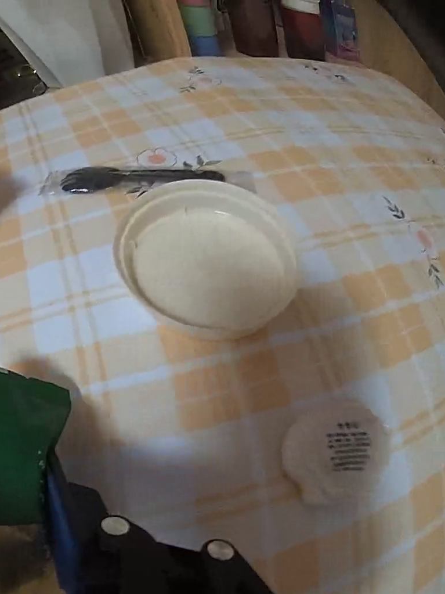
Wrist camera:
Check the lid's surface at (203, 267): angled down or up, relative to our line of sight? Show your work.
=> Normal (right, down, forward): [0.10, -0.57, -0.82]
Result: up
